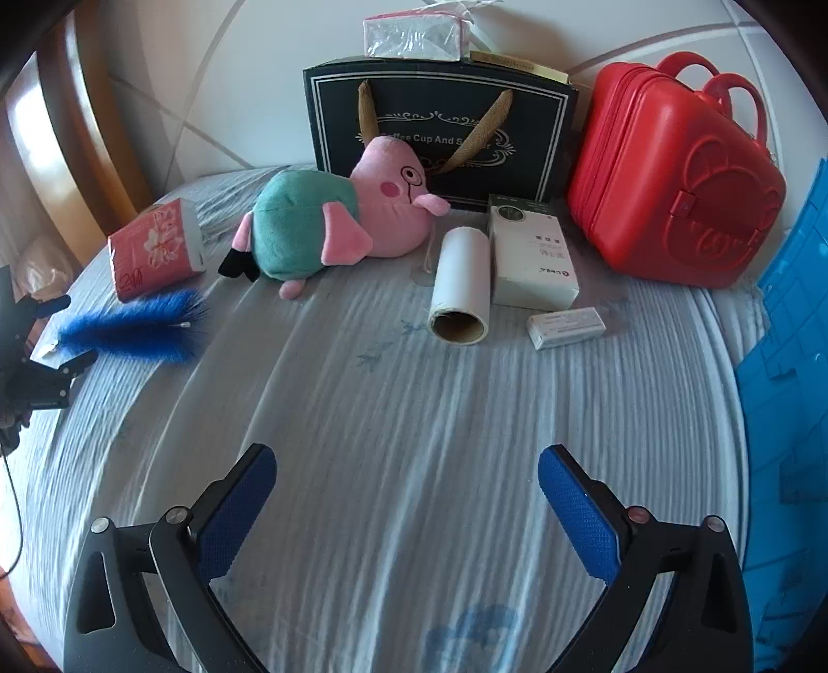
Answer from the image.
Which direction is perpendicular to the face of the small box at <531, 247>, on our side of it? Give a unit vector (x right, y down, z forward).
[0.00, -0.55, -0.84]
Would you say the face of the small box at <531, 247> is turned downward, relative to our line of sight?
no
